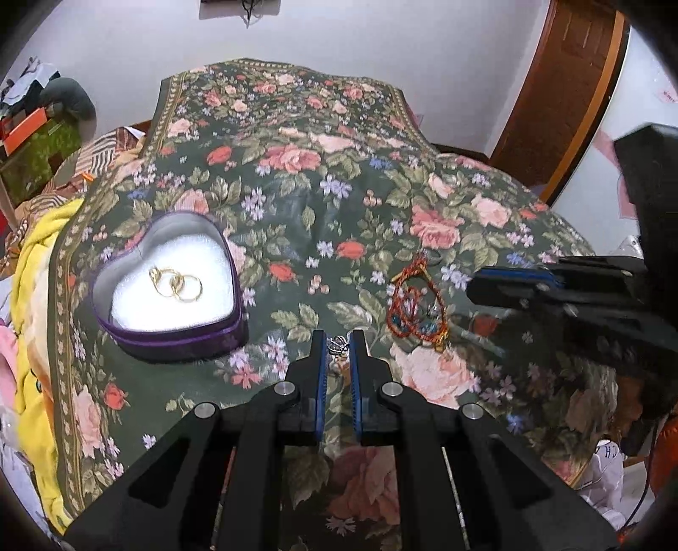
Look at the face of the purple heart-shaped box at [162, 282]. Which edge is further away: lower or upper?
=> The upper edge
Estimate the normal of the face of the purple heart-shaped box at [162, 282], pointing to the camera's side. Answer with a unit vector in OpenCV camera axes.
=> (0.12, -0.66, -0.75)
